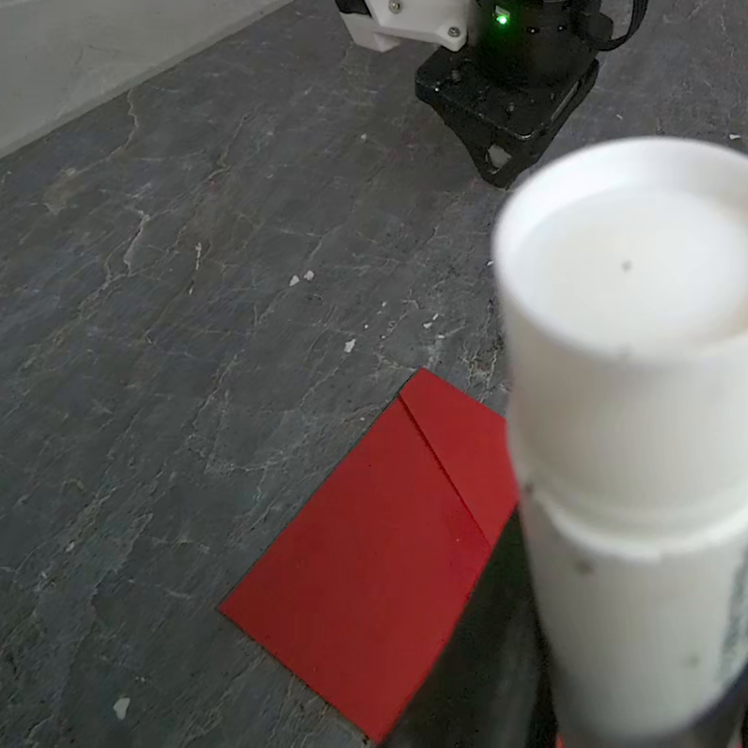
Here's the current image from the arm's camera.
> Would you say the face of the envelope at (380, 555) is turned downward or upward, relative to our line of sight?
upward
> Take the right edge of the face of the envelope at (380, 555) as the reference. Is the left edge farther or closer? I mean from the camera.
farther
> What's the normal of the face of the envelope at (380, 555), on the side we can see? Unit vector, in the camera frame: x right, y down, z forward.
x=-0.22, y=-0.50, z=-0.84
